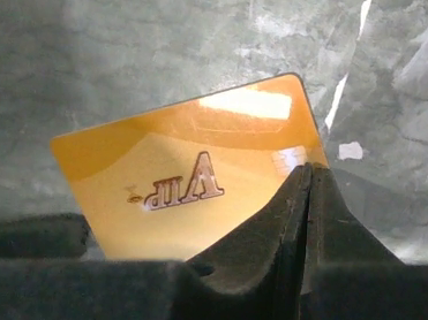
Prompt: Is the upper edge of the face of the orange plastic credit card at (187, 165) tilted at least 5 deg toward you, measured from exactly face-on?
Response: yes

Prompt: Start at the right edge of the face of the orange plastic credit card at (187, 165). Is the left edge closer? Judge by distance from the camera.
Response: no

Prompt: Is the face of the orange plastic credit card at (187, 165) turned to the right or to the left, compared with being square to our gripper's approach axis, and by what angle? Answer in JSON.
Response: {"direction": "left", "degrees": 7}

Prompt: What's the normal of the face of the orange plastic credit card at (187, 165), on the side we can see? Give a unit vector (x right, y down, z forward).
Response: [-0.32, 0.42, -0.85]

